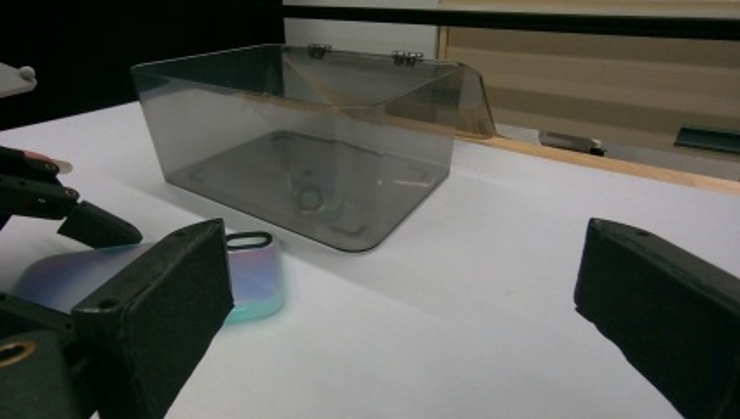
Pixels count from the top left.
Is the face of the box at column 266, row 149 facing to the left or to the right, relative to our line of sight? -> Left
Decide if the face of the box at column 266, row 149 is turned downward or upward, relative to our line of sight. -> Down
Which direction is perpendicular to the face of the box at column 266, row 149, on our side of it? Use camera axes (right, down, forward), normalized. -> (-0.52, 0.44, -0.74)
